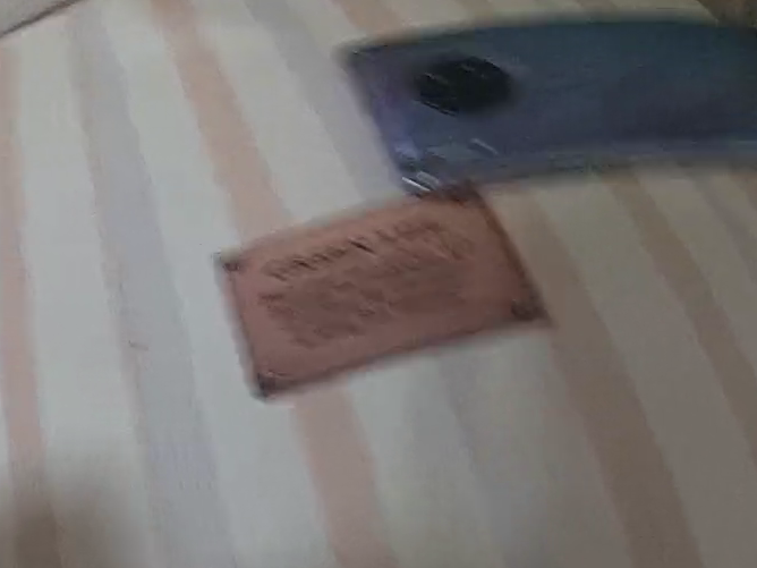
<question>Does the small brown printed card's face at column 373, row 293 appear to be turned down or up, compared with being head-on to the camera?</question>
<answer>Up</answer>
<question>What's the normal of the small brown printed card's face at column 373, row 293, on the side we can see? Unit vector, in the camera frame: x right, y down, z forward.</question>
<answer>[-0.12, -0.57, -0.81]</answer>
